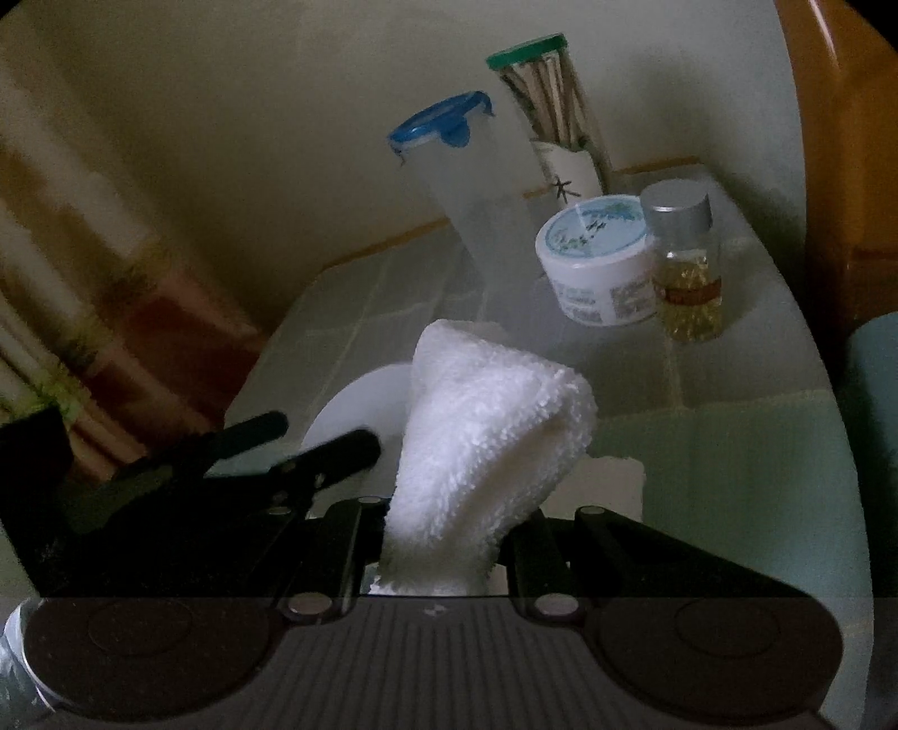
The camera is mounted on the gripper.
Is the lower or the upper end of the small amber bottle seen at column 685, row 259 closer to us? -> Upper.
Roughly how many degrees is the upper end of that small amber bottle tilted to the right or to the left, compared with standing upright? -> Right by 3°.
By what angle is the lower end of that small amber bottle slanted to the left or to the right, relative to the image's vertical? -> Right by 5°.
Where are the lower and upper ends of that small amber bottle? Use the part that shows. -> column 689, row 341 and column 674, row 179
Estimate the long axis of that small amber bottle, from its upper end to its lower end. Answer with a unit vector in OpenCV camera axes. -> x=0.35, y=0.76, z=0.55
